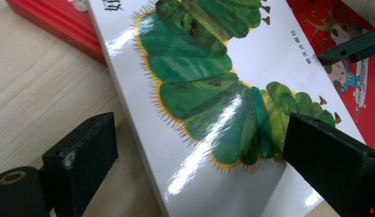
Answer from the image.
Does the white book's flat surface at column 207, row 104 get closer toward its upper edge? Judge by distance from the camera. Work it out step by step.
Normal (right, down, forward): x=0.31, y=-0.25, z=-0.92
Result: Nope

